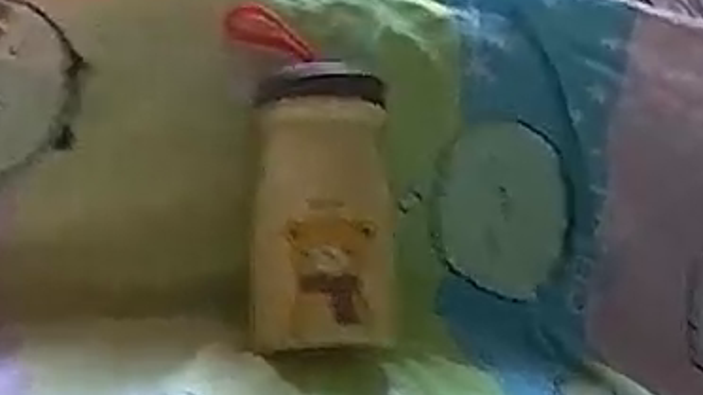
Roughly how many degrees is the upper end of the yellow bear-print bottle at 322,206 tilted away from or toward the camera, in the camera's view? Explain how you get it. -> Ends: upper 322,63; lower 324,350
Axis, lower to upper (right, down, forward): x=-0.03, y=-0.95, z=0.32
Result: 19° away
